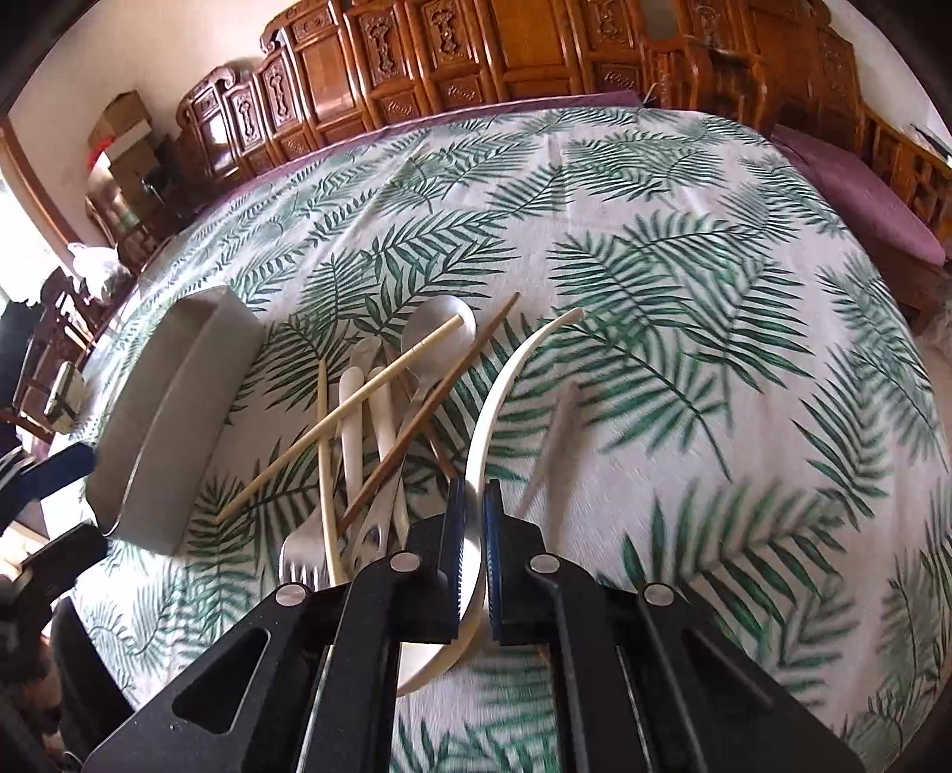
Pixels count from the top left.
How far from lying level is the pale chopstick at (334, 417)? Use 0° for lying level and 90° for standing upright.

5 deg

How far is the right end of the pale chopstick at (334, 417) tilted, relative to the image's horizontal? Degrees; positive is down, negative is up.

-40

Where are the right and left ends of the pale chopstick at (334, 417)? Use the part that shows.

(461, 318) and (215, 522)

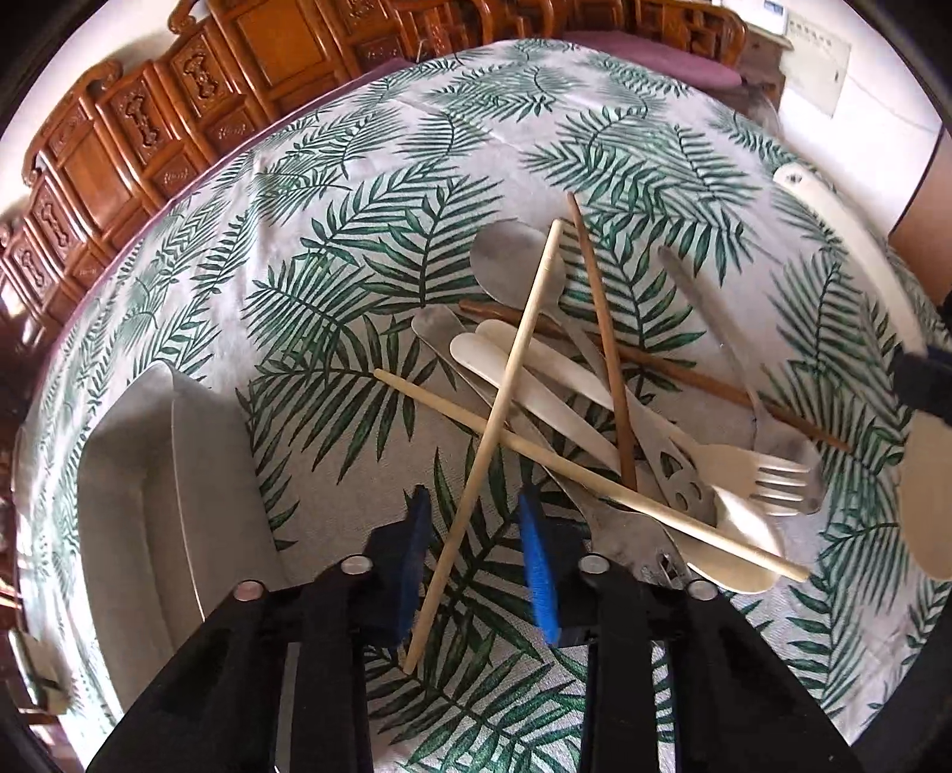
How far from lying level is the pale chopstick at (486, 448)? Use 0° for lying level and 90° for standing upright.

9 deg

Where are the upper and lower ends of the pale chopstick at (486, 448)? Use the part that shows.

(560, 219) and (405, 672)

